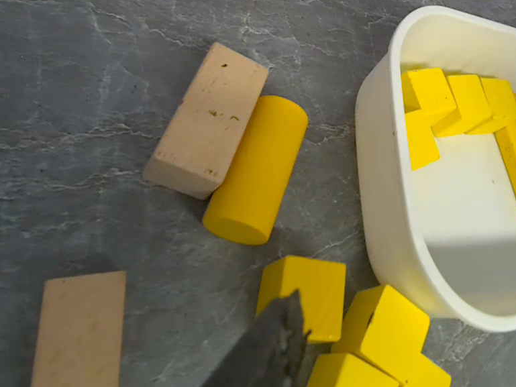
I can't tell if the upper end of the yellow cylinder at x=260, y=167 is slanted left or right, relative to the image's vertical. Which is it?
right

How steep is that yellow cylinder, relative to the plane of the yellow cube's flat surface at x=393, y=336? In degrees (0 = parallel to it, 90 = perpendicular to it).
1 deg

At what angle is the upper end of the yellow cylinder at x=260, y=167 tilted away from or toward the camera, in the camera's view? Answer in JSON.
{"direction": "away", "degrees": 22}

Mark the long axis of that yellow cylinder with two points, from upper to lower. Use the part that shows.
x=287, y=99 and x=231, y=240

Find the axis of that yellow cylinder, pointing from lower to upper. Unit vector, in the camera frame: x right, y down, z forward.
[0.33, -0.89, 0.32]

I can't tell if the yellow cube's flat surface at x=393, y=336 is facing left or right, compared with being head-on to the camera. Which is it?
right

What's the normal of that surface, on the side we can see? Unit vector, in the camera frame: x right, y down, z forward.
[0.31, -0.21, -0.93]

